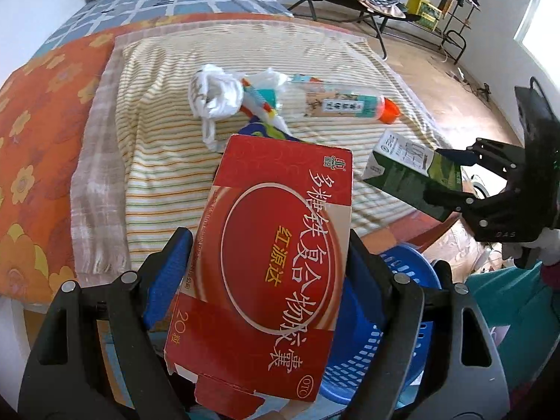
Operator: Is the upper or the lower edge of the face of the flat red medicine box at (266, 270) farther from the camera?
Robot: The upper edge
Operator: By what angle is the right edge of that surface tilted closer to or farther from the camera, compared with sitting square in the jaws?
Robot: Closer to the camera by 8°
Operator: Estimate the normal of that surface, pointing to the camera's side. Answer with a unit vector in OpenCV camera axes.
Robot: (-0.07, -0.40, -0.91)
